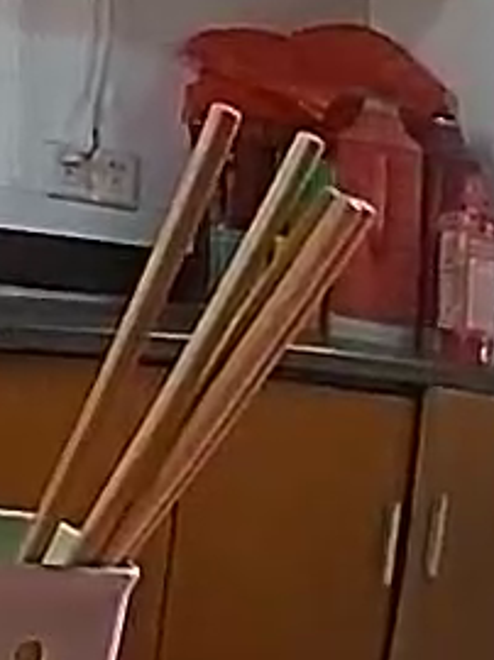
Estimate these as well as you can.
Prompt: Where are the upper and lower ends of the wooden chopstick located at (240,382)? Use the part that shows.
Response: (357,195) and (115,567)

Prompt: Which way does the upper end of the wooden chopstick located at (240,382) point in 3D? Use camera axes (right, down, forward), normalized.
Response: [0.57, -0.82, -0.10]

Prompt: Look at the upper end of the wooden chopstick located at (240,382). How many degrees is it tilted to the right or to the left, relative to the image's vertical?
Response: 33 degrees to the right.

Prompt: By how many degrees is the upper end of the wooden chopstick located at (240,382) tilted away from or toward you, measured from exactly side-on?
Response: 8 degrees toward me.

